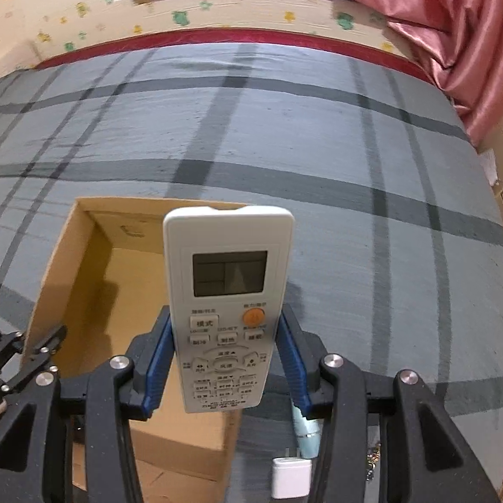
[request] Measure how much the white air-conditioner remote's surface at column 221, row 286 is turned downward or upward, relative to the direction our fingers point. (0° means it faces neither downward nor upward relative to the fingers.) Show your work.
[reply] Normal (right, down, forward): x=0.20, y=0.38, z=-0.90
Fingers: x=-0.09, y=-0.28, z=0.95
Result: 6 degrees down
